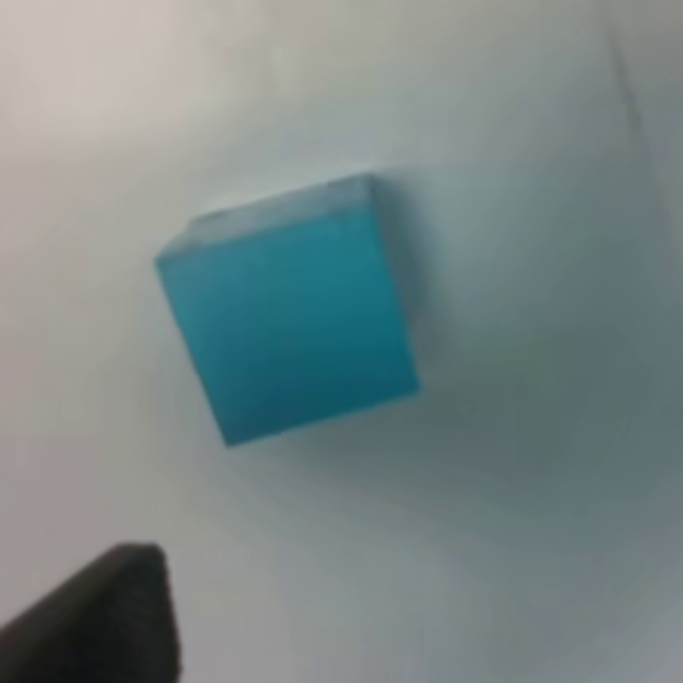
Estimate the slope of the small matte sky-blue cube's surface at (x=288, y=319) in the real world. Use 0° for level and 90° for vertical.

2°

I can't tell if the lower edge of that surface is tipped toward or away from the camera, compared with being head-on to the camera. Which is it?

away

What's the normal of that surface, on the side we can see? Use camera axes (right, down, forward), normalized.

x=0.00, y=0.30, z=-0.95

